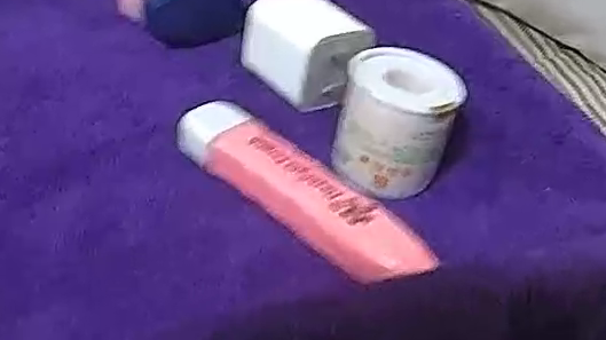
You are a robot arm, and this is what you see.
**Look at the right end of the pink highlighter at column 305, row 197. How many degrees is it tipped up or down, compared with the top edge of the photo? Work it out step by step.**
Ends: right column 421, row 286; left column 185, row 112
Result: down by 36°

